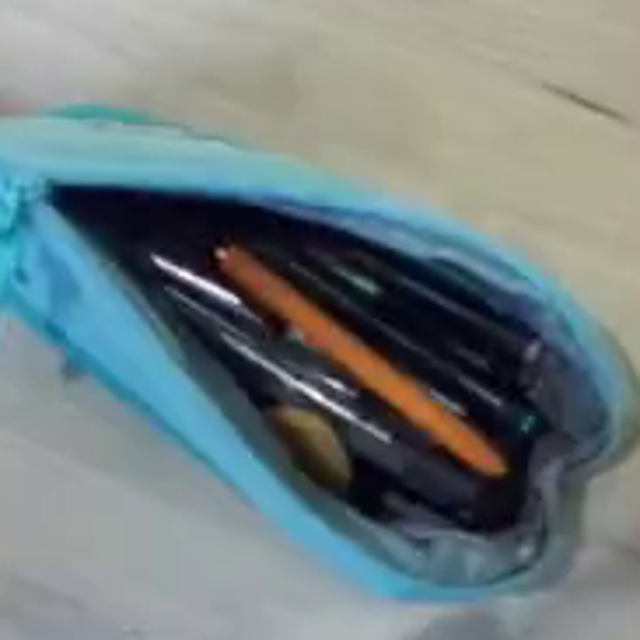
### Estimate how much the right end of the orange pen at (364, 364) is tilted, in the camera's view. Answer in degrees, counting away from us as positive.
-13

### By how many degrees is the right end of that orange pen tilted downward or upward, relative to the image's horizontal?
down by 38°

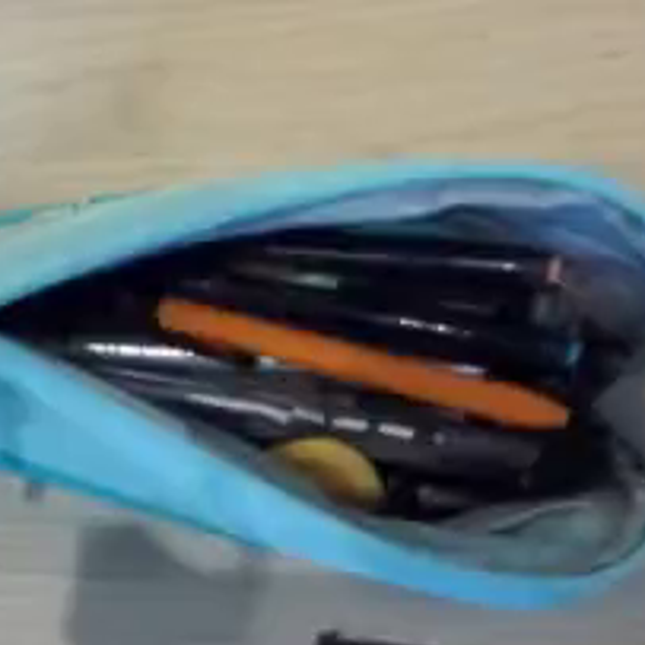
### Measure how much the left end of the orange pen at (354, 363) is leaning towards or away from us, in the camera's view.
away by 3°

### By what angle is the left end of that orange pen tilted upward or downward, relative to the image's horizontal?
up by 15°

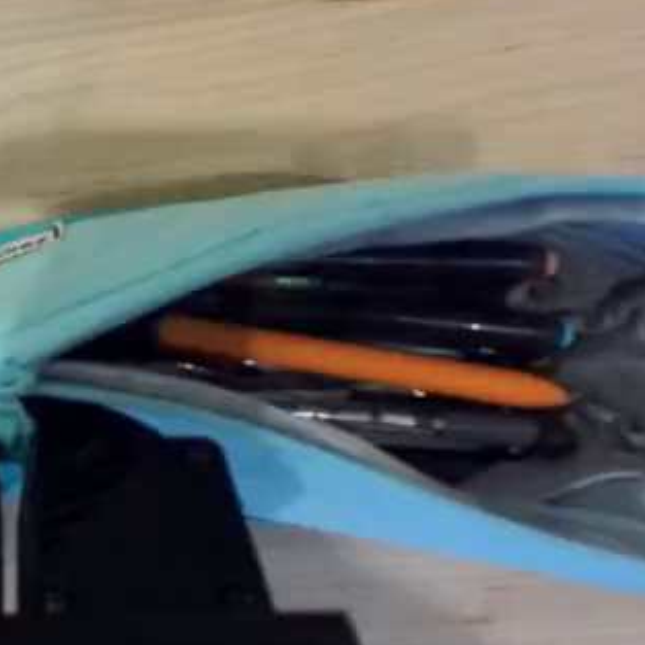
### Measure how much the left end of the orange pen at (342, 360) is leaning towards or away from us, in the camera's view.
towards by 20°

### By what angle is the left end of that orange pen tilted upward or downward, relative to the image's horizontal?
up by 9°

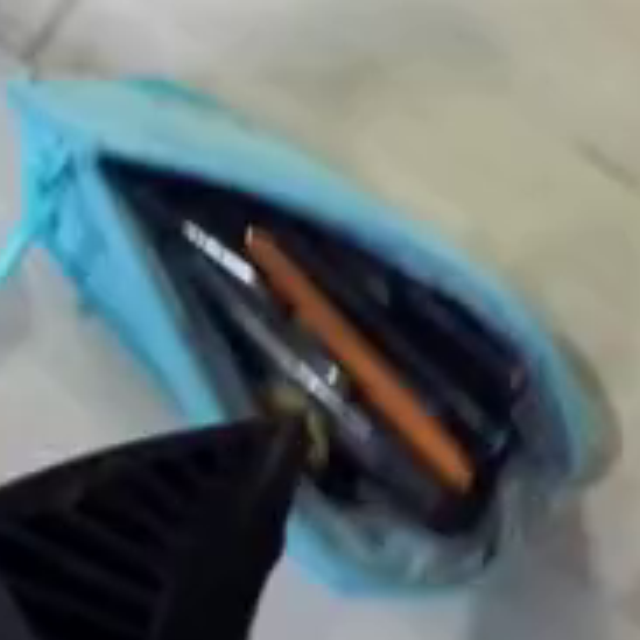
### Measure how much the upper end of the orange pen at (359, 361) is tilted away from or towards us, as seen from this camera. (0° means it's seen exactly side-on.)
away by 13°

